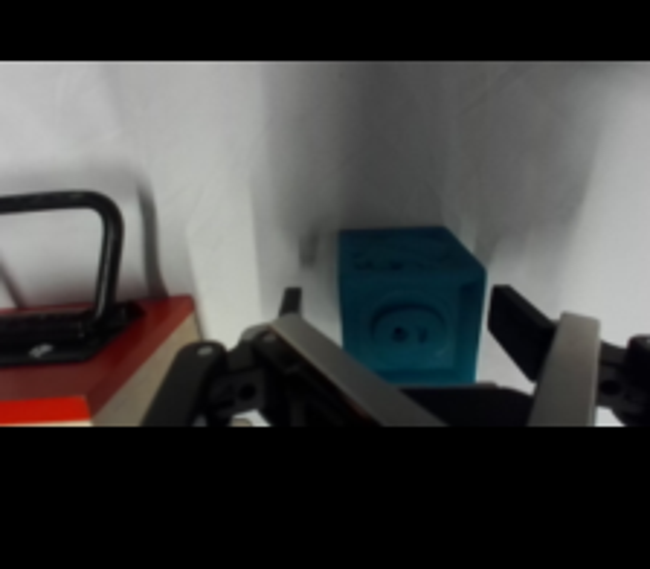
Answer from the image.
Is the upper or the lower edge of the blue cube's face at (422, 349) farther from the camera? The lower edge.
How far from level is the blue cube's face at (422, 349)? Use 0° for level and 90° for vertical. 2 degrees.
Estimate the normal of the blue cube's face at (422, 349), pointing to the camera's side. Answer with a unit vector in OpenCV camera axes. x=-0.02, y=0.42, z=-0.91
